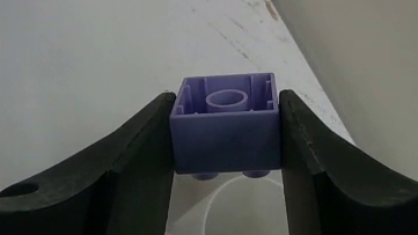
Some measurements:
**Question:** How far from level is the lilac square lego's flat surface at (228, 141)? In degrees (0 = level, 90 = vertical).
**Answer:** 63°

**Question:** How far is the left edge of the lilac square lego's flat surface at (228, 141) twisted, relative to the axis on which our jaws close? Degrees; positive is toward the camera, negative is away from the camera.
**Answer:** 3

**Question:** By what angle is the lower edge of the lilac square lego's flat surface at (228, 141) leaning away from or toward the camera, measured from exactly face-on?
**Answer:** away by 26°

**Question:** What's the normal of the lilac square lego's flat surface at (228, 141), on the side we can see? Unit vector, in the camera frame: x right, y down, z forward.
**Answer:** [-0.03, 0.40, -0.92]

